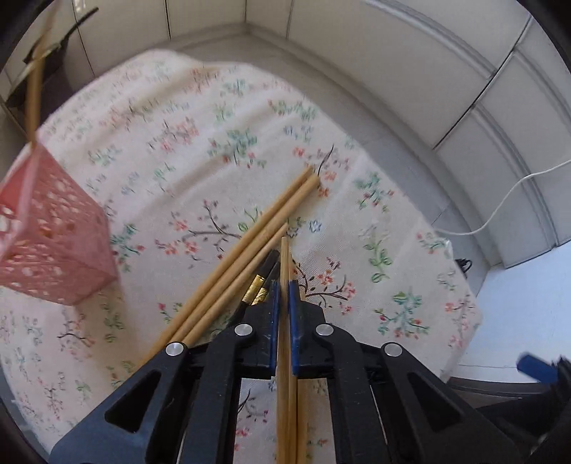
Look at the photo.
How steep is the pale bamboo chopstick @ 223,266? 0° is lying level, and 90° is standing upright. 1 deg
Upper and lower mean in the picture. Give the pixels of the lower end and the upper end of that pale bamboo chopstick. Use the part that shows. 142,365 and 311,168
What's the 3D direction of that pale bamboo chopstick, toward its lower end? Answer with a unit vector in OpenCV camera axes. x=-0.60, y=0.72, z=-0.36
